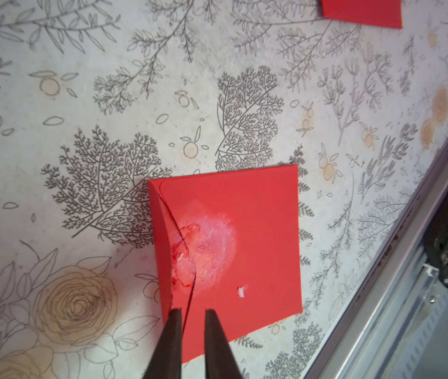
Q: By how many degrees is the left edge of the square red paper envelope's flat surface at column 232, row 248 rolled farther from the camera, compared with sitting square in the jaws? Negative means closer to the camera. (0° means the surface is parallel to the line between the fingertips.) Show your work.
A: Normal (right, down, forward): x=0.52, y=0.04, z=-0.85
Line between the fingertips: x=0.99, y=0.00, z=0.12
Result: -25
